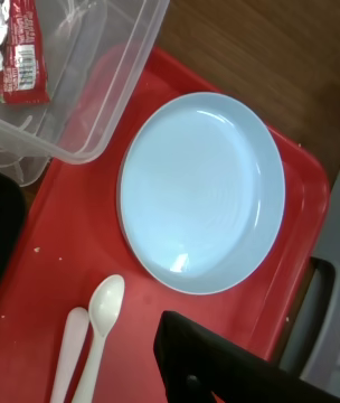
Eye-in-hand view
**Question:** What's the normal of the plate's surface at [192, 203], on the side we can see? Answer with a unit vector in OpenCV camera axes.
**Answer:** (0.66, 0.03, -0.75)

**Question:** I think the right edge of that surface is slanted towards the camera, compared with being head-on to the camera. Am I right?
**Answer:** no

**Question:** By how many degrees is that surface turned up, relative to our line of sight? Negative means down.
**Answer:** -3

